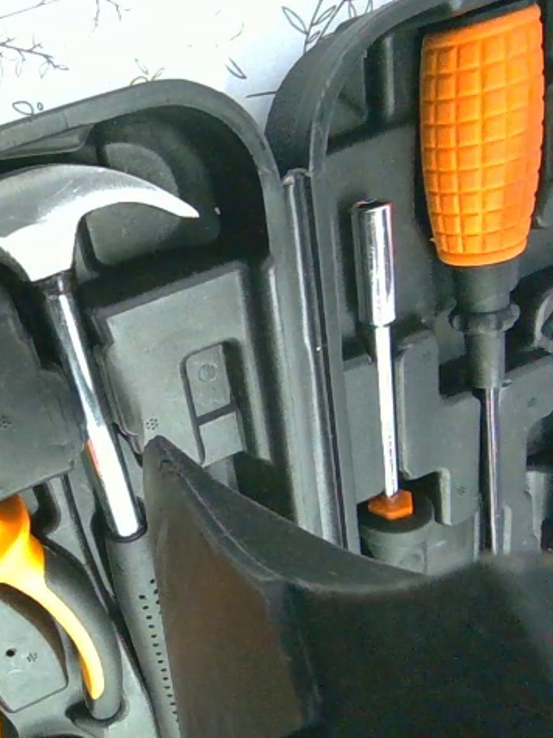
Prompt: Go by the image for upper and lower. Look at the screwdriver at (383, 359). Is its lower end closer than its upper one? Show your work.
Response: Ends: lower (393, 519); upper (371, 199)
Axis, upper to lower (right, down, forward): x=0.13, y=0.87, z=0.48
Result: no

